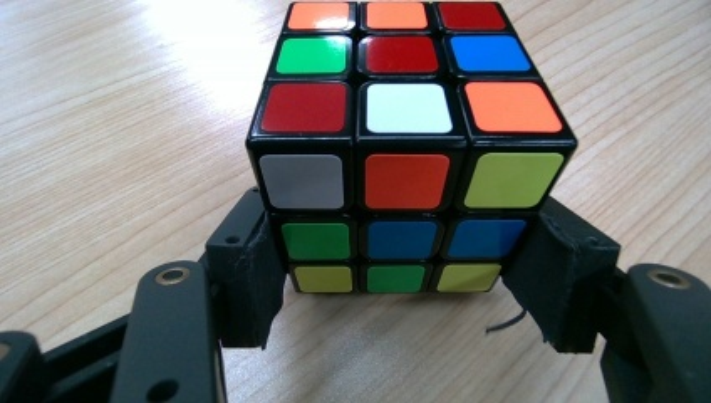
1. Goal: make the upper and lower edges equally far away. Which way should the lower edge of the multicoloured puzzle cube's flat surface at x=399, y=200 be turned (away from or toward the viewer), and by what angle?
turn it toward the viewer by 45 degrees
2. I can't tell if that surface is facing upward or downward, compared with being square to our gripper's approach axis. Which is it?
down
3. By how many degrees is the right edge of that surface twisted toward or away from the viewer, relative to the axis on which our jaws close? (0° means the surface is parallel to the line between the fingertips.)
toward by 1 degree
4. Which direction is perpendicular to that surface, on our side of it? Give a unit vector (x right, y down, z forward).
(-0.02, 0.71, -0.70)
